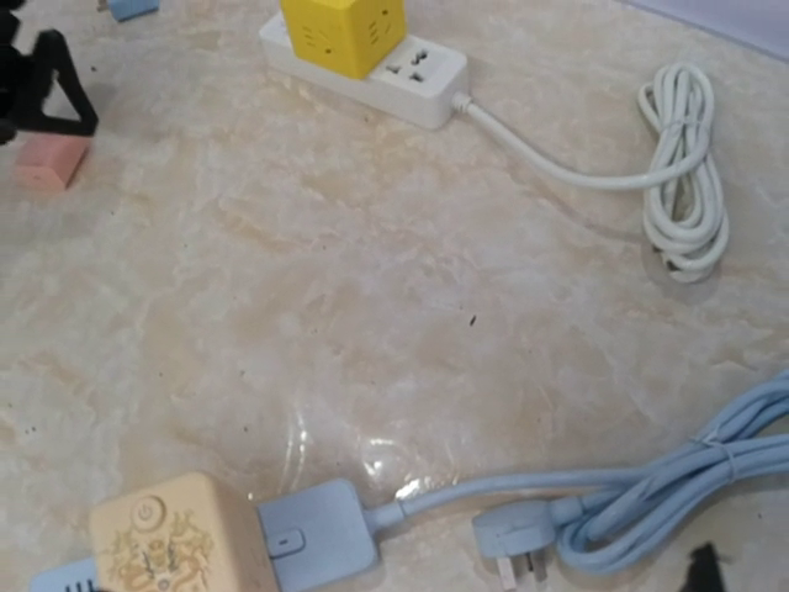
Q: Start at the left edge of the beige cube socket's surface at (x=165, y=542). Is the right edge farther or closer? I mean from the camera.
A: Closer
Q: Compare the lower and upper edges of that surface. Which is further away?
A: Upper
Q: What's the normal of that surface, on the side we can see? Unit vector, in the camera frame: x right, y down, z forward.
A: (-0.11, -0.50, -0.86)
